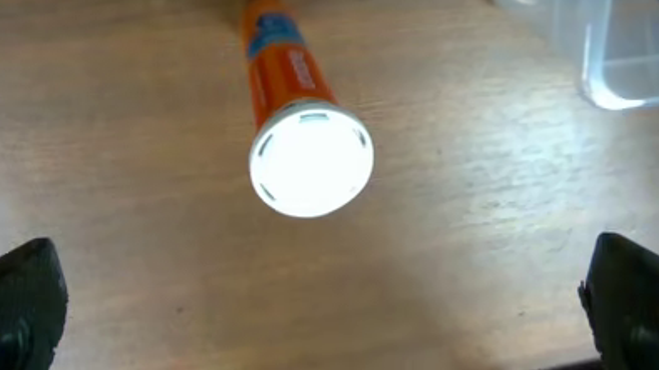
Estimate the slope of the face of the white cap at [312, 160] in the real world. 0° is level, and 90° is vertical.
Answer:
3°
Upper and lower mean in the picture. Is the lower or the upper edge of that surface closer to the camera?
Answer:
upper
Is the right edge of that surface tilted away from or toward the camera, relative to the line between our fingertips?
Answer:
away
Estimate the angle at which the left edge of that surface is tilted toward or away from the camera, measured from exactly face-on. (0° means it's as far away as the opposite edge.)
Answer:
toward by 13°
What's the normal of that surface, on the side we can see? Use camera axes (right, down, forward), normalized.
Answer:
[0.22, 0.50, -0.84]
